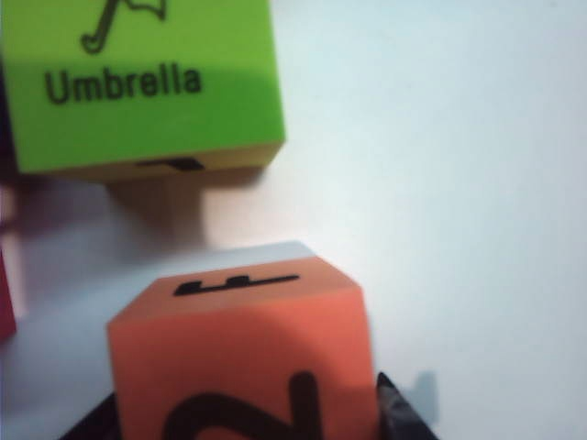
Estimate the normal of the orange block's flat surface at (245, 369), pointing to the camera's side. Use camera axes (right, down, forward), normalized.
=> (0.10, -0.01, -0.99)
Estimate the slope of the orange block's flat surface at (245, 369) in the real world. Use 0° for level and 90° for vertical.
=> 3°.
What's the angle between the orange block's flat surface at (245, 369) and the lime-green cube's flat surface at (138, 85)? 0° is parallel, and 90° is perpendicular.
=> 4°.
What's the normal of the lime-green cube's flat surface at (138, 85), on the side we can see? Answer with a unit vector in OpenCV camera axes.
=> (0.14, 0.04, -0.99)
